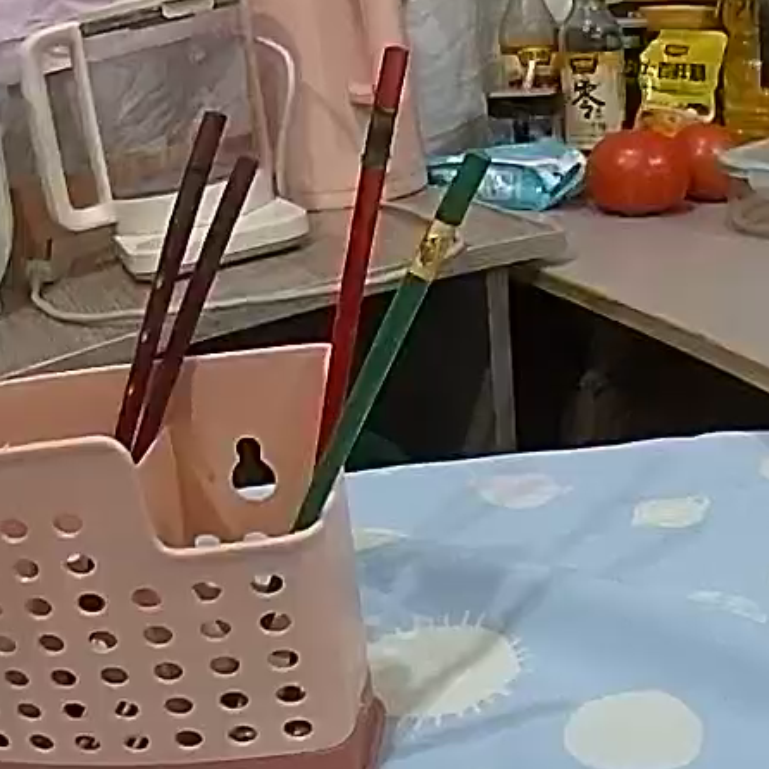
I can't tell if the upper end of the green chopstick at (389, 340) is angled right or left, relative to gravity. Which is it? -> right
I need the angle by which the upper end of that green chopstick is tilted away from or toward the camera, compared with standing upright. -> 0 deg
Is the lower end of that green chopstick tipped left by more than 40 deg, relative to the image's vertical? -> no
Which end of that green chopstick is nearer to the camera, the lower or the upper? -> upper
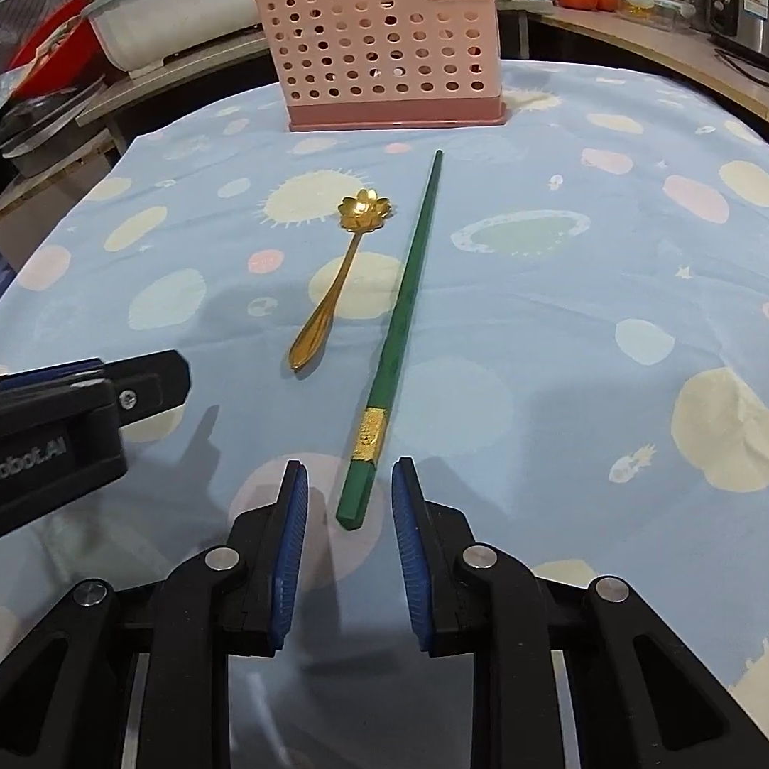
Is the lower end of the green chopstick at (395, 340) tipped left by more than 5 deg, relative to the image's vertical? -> yes
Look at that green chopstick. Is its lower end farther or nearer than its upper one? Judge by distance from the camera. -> nearer
